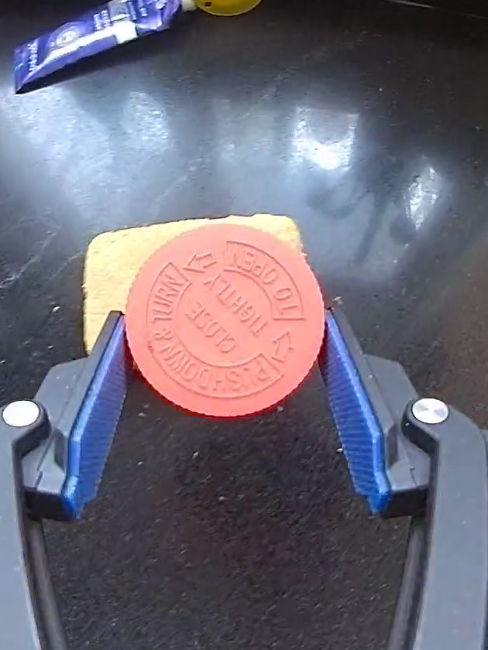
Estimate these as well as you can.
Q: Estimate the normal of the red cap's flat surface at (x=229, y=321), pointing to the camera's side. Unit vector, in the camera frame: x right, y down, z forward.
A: [0.02, -0.16, -0.99]
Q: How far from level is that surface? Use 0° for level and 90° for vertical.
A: 6°.
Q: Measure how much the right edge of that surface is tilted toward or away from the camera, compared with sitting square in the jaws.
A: Toward the camera by 1°.
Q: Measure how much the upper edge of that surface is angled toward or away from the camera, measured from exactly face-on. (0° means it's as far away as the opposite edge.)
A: Away from the camera by 10°.
